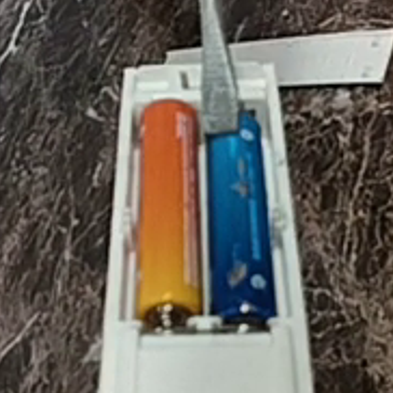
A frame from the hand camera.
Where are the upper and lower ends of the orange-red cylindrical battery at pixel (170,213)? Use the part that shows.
(174,100) and (165,327)
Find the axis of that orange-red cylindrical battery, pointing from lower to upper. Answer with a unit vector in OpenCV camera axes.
x=0.01, y=-0.75, z=0.66
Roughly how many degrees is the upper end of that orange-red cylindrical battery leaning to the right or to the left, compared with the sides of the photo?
2 deg right
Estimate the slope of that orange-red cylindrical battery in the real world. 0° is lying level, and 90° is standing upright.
6 deg
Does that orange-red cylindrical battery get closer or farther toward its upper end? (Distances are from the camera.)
farther
